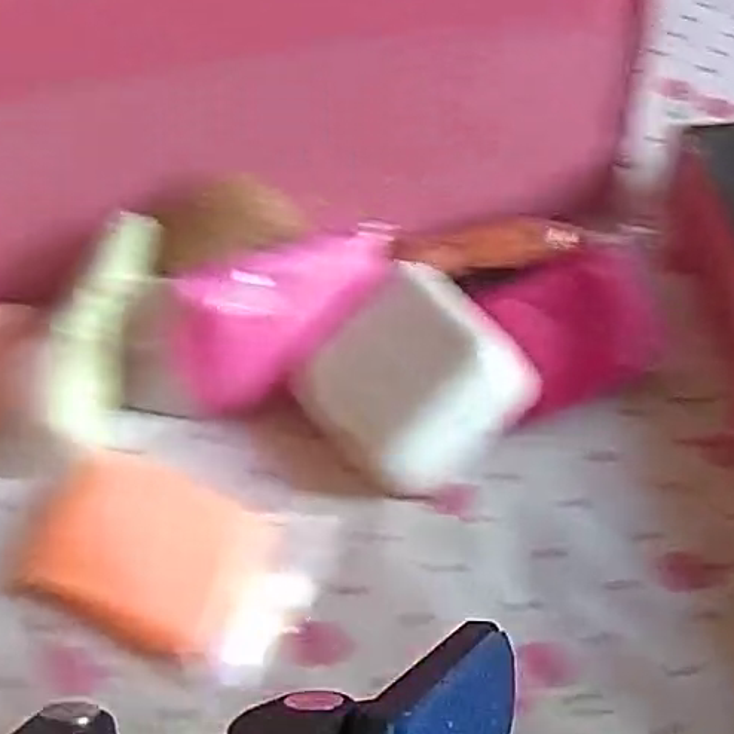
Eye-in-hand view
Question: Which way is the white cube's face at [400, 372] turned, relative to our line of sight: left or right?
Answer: Left.

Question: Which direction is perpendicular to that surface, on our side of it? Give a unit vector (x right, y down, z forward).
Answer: [-0.41, -0.40, -0.82]

